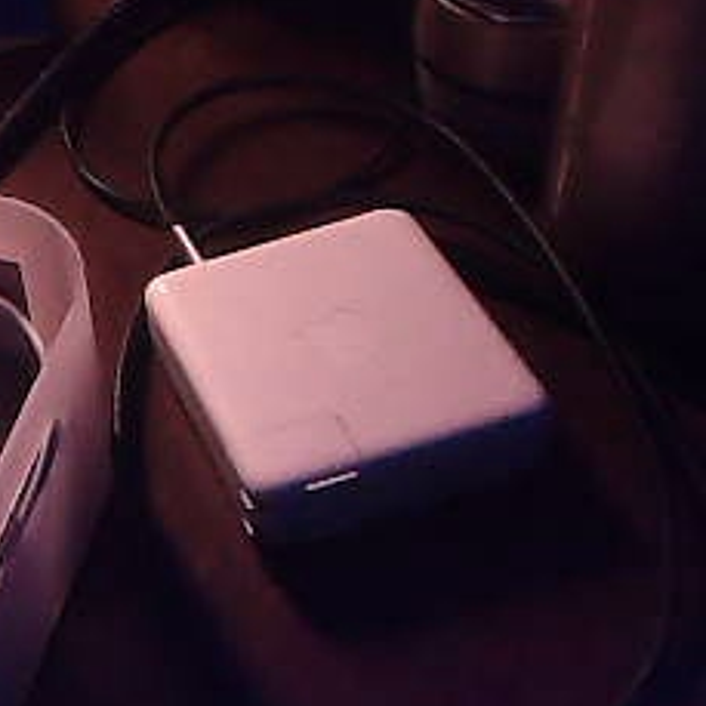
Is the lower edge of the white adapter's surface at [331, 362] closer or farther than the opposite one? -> Closer
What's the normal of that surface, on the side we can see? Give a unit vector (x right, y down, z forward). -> [0.06, -0.60, -0.80]
